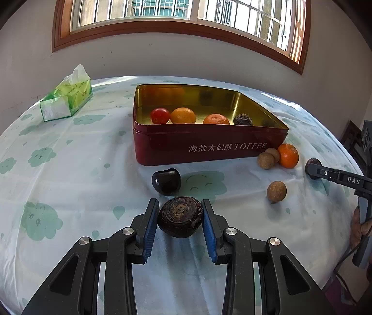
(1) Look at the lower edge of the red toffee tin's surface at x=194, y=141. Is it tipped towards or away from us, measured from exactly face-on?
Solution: away from us
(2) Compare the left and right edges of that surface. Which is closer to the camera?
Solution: the left edge
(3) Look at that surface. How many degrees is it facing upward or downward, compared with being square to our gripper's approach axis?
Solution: downward by 27 degrees
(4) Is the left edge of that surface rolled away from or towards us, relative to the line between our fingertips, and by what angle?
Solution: towards us by 13 degrees
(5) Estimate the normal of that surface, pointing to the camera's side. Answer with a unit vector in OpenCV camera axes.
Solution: [0.26, 0.63, -0.74]
